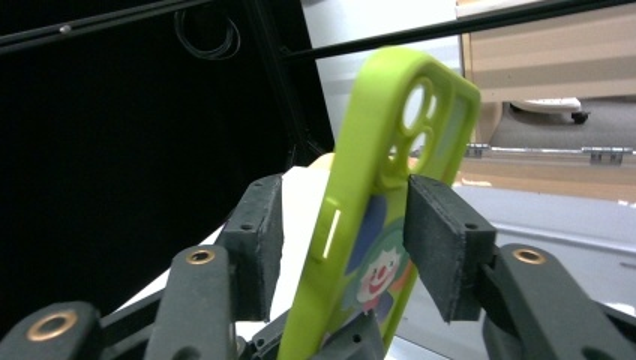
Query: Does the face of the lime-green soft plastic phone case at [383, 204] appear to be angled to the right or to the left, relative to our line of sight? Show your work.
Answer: Normal (right, down, forward): [0.71, 0.37, -0.60]
Result: to the right
